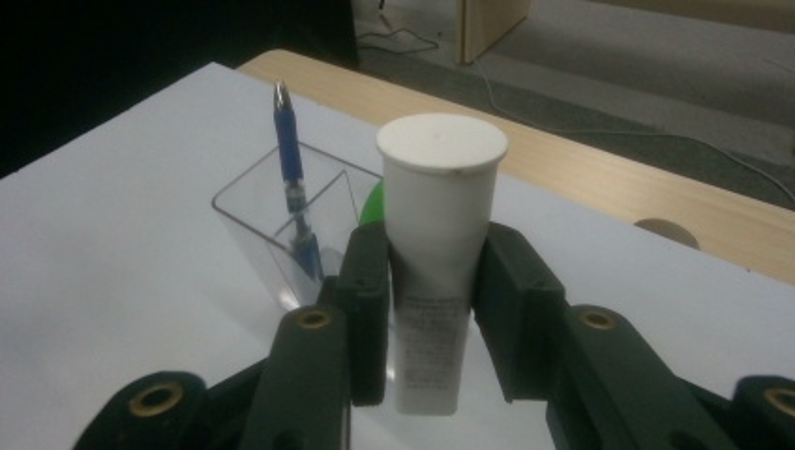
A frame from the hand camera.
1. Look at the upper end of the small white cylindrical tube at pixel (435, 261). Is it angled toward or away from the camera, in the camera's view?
Toward the camera.
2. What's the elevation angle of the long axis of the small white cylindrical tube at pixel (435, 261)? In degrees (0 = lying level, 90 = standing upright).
78 deg.
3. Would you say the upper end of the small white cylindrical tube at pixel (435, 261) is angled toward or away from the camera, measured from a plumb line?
Away from the camera.
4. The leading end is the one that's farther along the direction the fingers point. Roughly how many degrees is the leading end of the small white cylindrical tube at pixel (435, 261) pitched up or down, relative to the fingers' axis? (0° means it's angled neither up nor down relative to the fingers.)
Down by 70 deg.
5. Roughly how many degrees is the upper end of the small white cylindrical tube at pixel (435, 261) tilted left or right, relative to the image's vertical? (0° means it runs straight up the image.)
Right by 5 deg.
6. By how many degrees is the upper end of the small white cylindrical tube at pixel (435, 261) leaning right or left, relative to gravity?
Right by 5 deg.
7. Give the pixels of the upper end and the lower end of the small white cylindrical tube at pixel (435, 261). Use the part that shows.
(447, 115) and (423, 415)
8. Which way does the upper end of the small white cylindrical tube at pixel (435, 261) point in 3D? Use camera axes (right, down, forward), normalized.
(0.00, -0.79, -0.61)
